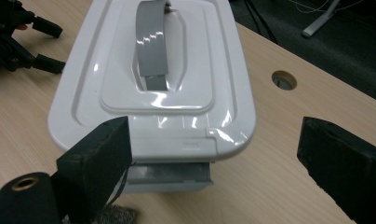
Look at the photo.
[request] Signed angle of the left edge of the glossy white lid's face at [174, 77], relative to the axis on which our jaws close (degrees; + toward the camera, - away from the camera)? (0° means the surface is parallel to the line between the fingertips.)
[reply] 4
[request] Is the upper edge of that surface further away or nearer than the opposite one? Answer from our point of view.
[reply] Further away.
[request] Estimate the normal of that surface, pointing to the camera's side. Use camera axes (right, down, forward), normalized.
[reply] [0.03, -0.54, -0.84]
